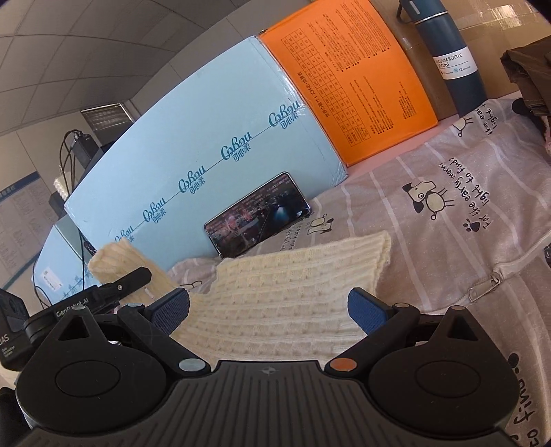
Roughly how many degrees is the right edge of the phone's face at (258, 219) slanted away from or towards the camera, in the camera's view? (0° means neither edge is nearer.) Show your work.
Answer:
Normal (right, down, forward): [-0.19, 0.00, -0.98]
Result: Towards by 15 degrees
